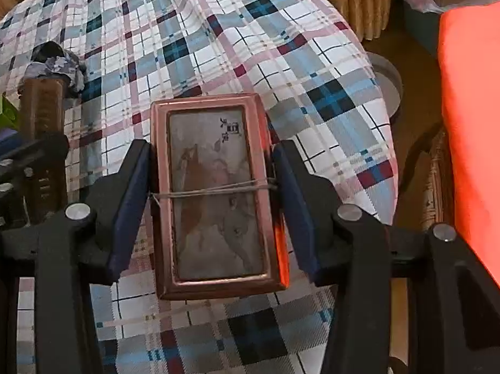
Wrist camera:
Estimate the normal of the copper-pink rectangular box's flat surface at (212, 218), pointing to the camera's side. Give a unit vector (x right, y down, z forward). (0.06, -0.18, -0.98)
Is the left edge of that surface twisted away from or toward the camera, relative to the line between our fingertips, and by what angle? Away from the camera by 3°.
